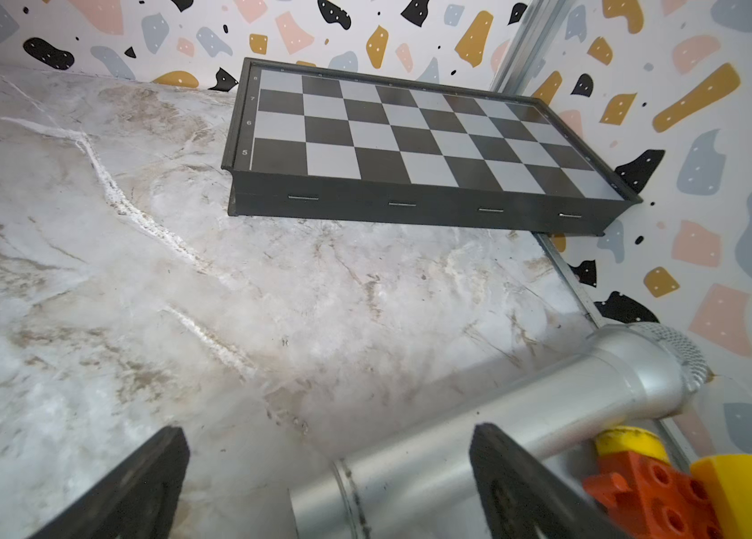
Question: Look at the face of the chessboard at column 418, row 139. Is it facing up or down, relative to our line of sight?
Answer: up

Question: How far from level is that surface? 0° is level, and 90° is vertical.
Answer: 1°

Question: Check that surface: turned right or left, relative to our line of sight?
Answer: right

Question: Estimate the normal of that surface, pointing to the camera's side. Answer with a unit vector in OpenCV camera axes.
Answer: x=0.26, y=-0.61, z=-0.75

